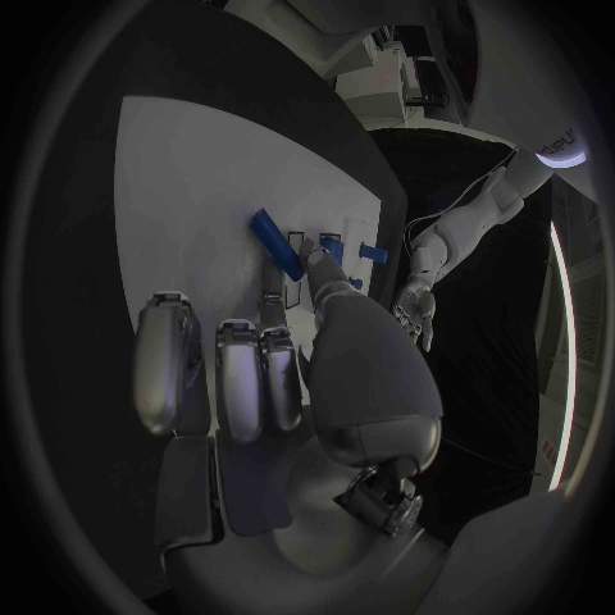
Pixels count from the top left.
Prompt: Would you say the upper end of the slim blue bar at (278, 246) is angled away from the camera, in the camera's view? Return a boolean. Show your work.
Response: Ends: upper (255, 215); lower (300, 278)
Axis, lower to upper (right, down, forward): x=-0.55, y=-0.57, z=-0.61
Result: False

